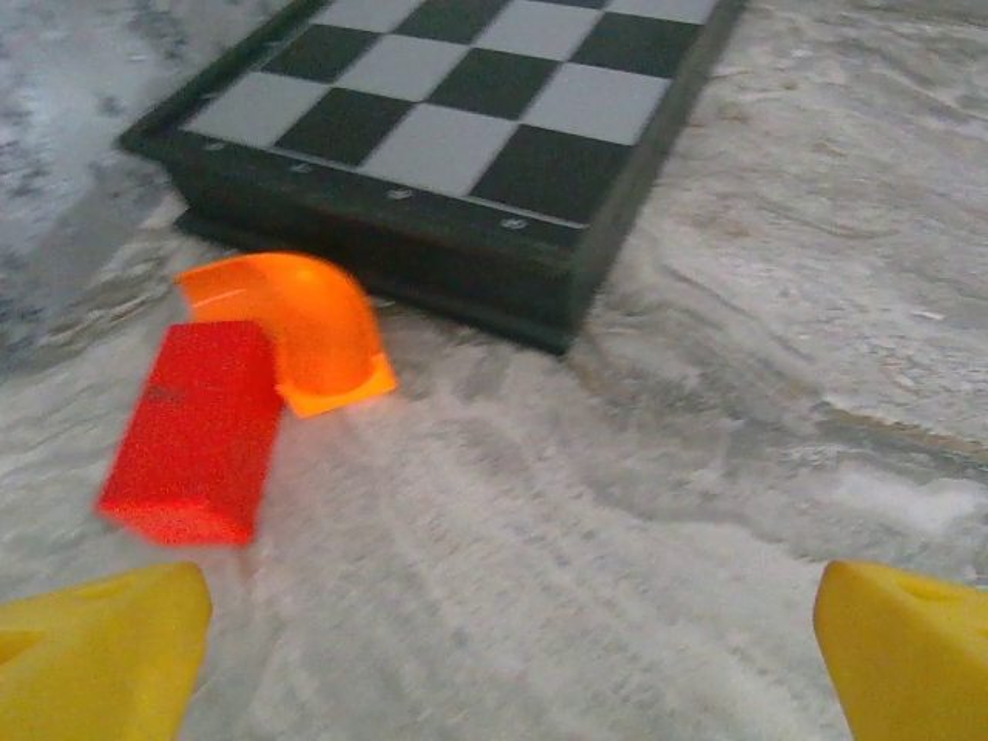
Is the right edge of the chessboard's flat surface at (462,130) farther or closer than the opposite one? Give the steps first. Normal (right, down, forward): x=-0.11, y=-0.56, z=-0.82
Result: closer
